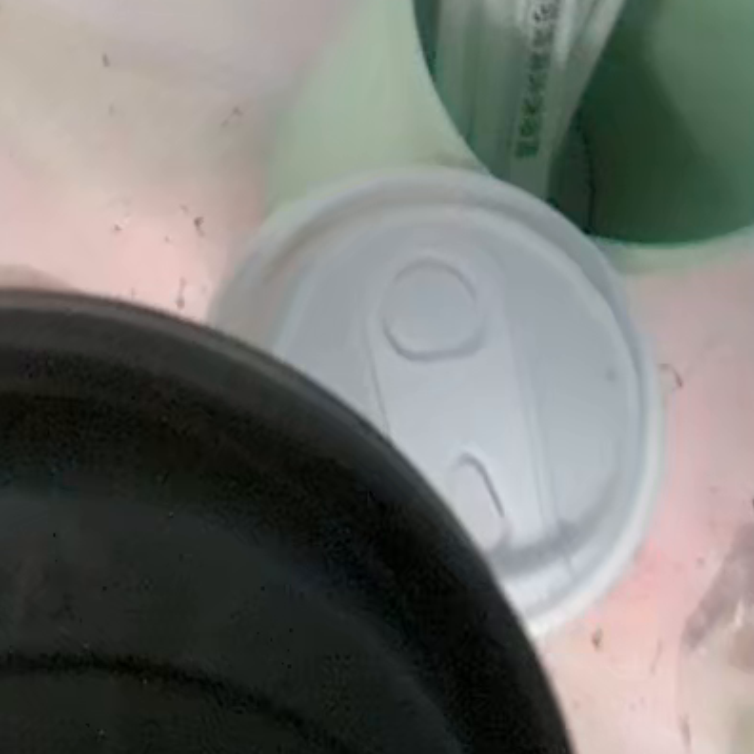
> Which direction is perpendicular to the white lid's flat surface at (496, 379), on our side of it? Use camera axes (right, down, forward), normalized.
x=0.28, y=-0.14, z=-0.95
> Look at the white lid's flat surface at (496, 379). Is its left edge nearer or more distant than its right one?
nearer
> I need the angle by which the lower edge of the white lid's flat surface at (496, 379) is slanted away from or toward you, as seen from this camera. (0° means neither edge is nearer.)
8° toward
